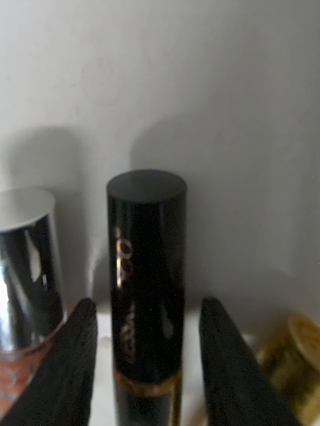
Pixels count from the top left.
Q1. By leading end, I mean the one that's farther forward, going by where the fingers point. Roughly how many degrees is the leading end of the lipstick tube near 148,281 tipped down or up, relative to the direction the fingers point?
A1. 76° up.

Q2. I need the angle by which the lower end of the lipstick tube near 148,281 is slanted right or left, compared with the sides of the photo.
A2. 0°.

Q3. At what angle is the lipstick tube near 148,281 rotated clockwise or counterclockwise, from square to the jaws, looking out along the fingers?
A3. 1° counterclockwise.

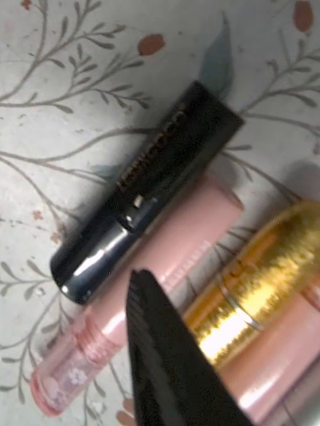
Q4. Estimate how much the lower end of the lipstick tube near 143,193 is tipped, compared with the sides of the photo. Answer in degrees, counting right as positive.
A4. -39

